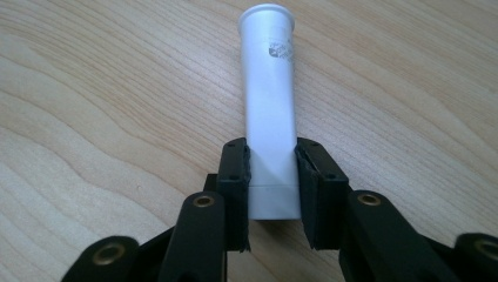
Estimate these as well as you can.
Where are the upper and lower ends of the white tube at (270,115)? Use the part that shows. (265,3) and (275,219)
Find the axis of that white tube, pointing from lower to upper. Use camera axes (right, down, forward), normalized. x=-0.03, y=-0.99, z=0.16
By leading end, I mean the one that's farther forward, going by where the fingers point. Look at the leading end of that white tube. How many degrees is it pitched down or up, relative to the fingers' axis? up by 64 degrees
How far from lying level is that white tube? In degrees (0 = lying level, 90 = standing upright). 9 degrees
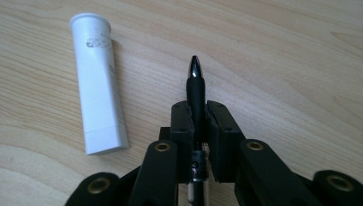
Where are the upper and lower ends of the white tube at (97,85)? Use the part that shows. (88,13) and (107,152)
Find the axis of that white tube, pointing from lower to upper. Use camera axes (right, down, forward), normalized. x=-0.24, y=-0.94, z=0.25
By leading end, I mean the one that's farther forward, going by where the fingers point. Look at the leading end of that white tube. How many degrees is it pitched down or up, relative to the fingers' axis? up by 58 degrees
